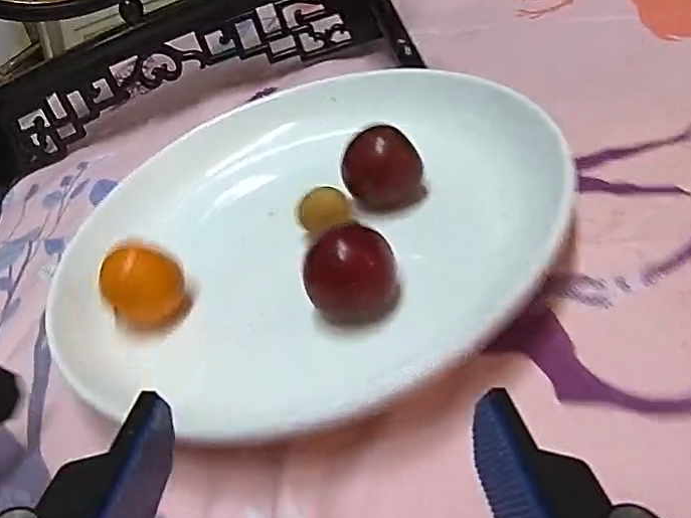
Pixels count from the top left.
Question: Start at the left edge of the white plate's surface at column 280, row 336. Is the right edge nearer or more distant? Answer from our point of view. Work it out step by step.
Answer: Normal (right, down, forward): [-0.30, -0.72, -0.62]
Result: Nearer.

